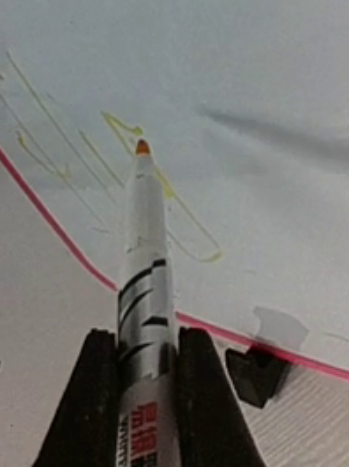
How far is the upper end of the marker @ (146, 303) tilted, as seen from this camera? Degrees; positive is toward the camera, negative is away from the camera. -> -44
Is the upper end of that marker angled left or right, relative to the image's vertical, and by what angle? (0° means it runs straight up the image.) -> 0°
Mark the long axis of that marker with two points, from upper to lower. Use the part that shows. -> (146, 140) and (145, 466)
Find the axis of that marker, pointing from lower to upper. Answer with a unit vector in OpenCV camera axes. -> (-0.04, -0.68, 0.73)
